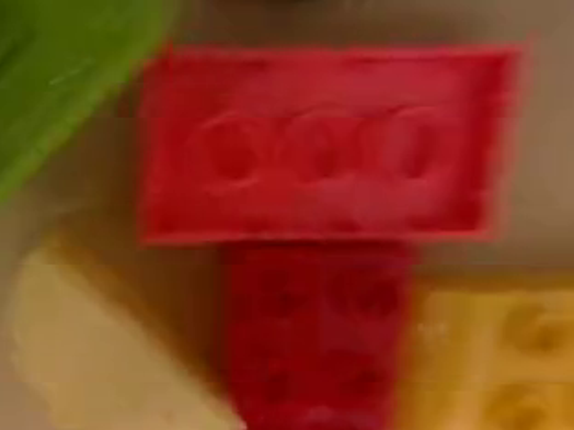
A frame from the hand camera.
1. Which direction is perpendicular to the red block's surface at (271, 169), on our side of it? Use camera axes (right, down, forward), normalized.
x=0.22, y=0.08, z=-0.97
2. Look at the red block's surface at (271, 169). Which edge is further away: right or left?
Right
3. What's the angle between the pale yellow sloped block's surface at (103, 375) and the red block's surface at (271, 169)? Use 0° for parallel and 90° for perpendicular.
2 degrees
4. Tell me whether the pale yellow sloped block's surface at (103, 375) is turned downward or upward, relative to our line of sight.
Down
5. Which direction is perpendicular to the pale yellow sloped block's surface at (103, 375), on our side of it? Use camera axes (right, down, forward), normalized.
x=0.25, y=0.11, z=-0.96
